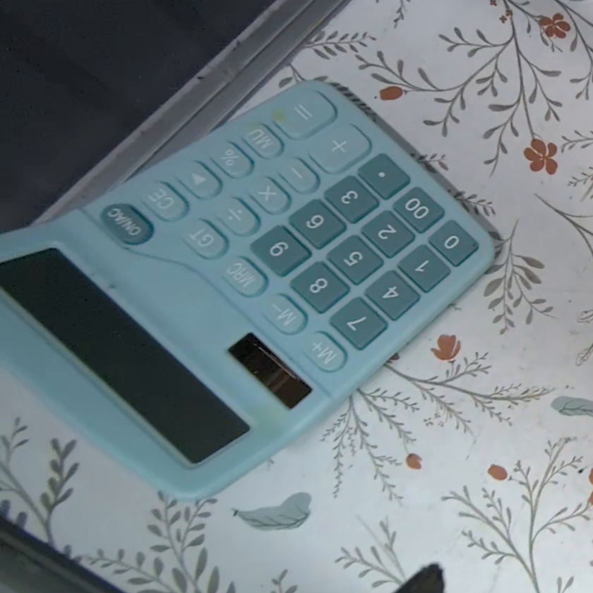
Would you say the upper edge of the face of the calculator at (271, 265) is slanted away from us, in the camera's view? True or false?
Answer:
True.
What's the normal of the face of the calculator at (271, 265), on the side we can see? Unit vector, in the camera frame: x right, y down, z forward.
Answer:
[-0.33, -0.33, -0.88]
